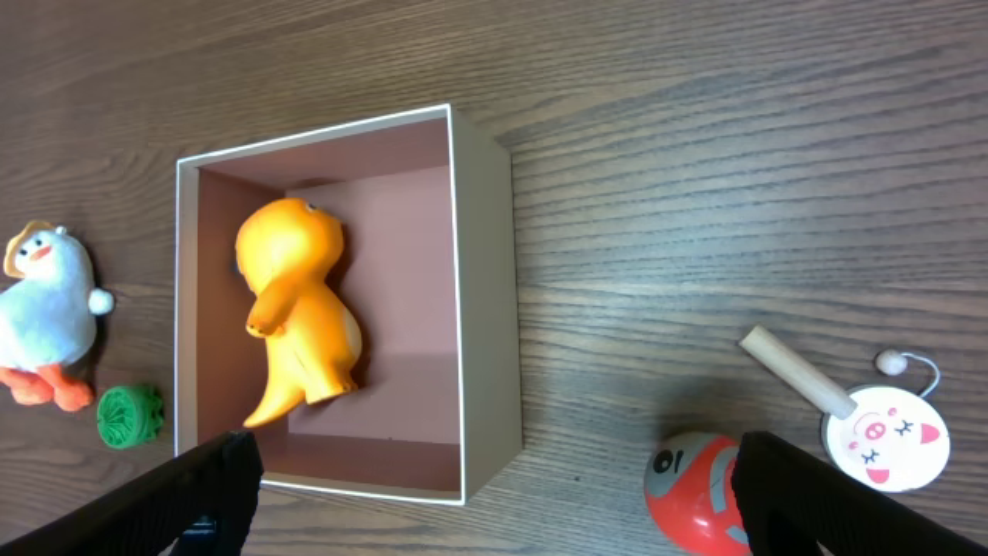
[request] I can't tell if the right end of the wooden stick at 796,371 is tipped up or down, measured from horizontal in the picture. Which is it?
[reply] Down.
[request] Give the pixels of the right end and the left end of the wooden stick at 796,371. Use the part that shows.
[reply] 850,414 and 748,333
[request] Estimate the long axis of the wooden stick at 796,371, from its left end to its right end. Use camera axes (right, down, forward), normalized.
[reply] x=0.71, y=0.64, z=-0.30
